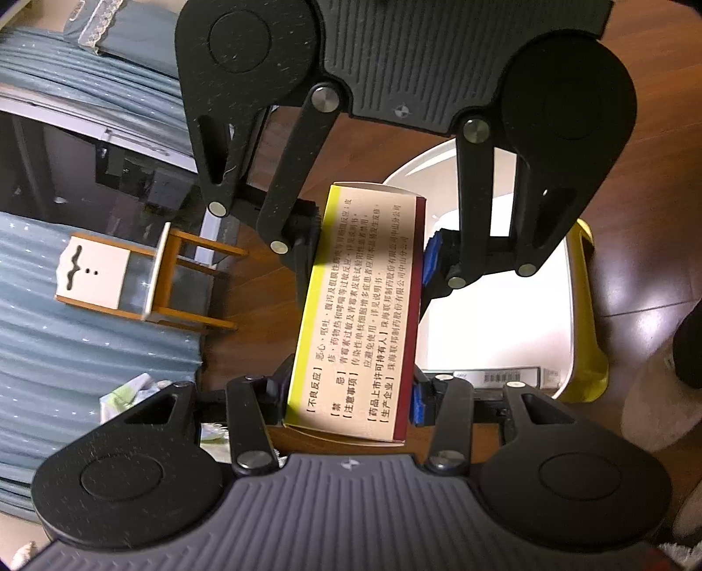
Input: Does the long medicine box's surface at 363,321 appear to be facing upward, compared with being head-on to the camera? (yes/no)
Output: yes
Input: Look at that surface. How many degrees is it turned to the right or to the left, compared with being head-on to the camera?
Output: left by 1°
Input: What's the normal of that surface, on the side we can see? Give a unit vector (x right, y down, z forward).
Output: (-0.05, -0.32, -0.95)
